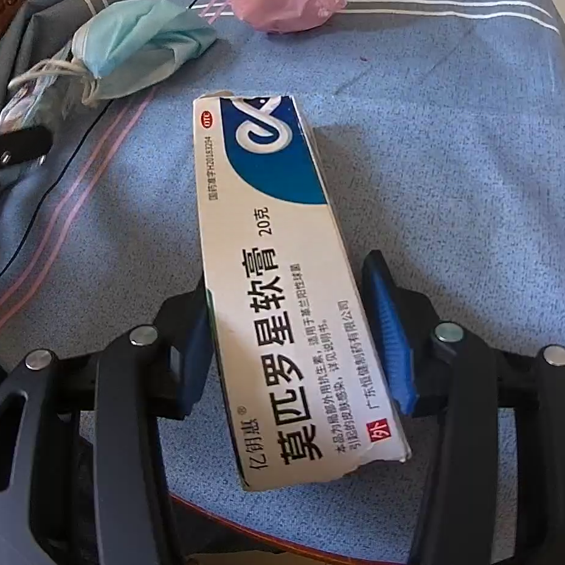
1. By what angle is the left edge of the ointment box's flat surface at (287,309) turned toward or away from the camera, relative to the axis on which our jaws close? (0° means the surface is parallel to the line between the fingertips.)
1° toward the camera
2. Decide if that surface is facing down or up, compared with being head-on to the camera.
Up
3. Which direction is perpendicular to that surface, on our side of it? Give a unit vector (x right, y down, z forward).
(-0.02, -0.37, -0.93)
